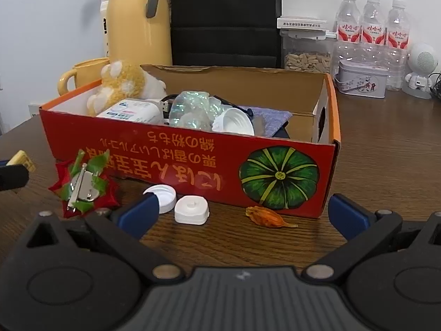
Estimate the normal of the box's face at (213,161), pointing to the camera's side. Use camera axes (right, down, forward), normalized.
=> [-0.33, 0.56, -0.76]
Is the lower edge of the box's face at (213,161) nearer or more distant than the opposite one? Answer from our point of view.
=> more distant
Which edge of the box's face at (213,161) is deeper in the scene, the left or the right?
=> the left edge
